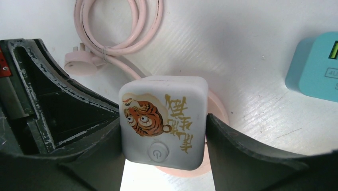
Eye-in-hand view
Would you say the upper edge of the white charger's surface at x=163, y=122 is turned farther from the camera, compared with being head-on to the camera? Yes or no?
No
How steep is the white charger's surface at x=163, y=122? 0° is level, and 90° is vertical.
11 deg
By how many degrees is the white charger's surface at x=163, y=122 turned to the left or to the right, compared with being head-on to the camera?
Left by 11 deg
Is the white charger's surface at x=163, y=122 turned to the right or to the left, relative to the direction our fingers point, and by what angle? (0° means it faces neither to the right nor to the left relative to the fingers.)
Left by 9 deg
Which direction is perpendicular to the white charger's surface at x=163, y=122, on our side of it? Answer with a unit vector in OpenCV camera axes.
(-0.14, 0.20, -0.97)
